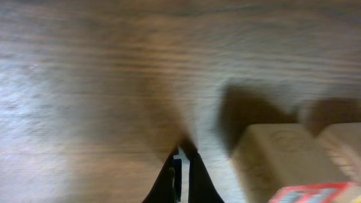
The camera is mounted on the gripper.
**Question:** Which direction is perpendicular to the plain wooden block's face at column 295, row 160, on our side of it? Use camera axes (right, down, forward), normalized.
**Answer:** [0.10, -0.71, -0.69]

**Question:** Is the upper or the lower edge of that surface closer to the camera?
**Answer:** the lower edge

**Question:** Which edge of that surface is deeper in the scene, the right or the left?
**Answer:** the right edge

